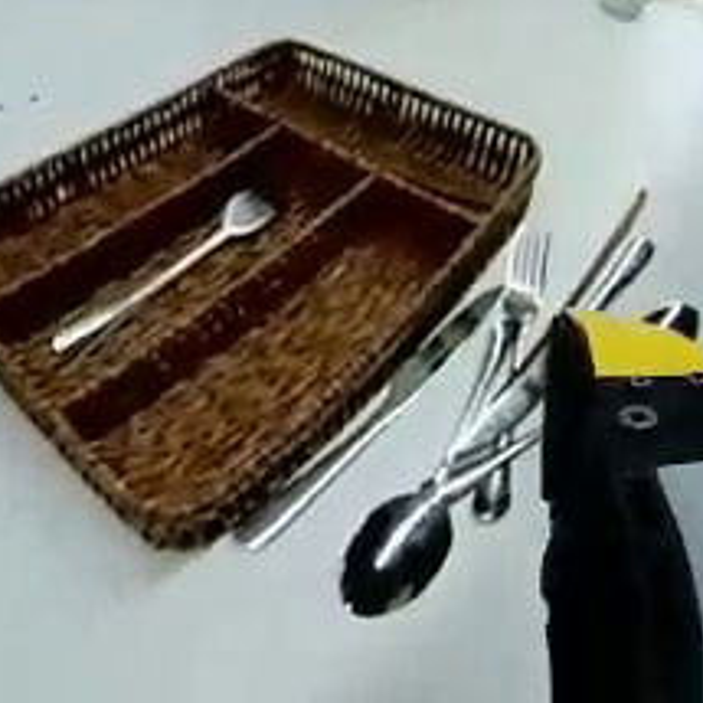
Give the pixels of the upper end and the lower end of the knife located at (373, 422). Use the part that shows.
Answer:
(489, 284) and (244, 545)
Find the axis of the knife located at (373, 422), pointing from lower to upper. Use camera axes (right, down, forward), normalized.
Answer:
[0.59, -0.62, 0.51]
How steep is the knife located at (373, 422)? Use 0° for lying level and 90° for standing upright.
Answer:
0 degrees
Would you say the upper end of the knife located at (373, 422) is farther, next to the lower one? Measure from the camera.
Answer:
yes
